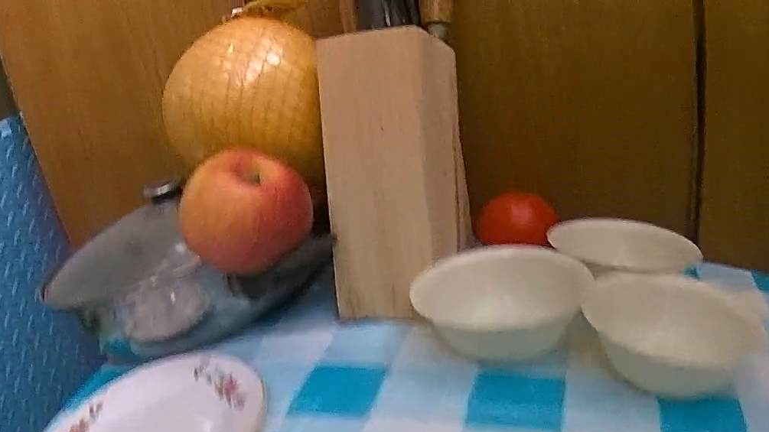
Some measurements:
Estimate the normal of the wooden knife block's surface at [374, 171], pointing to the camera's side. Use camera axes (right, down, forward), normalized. (-0.28, 0.12, -0.95)
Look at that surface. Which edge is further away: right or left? the left edge
